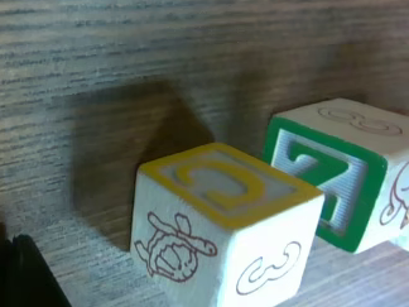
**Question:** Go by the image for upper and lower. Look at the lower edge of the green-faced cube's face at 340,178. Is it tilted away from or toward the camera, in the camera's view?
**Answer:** Away

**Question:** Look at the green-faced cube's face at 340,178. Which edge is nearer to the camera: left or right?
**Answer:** Right

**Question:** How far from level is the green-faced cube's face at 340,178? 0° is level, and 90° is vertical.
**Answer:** 85 degrees

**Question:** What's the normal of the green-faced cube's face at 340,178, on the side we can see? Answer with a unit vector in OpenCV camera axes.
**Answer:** x=-0.62, y=0.22, z=-0.75

